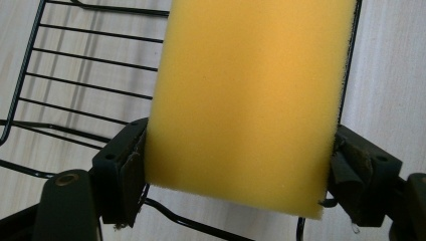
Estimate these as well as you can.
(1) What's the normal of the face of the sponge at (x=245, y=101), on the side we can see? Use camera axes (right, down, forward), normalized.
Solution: x=-0.14, y=-0.03, z=-0.99
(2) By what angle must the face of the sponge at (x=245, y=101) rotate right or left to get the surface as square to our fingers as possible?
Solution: Turn it 8 degrees right.
